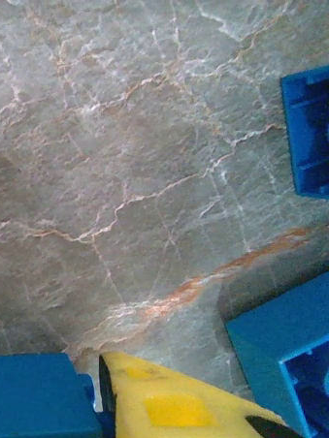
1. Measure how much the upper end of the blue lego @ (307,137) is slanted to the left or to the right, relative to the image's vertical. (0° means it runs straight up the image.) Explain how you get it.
Ends: upper (298,72); lower (315,199)
Result: Left by 8 deg.
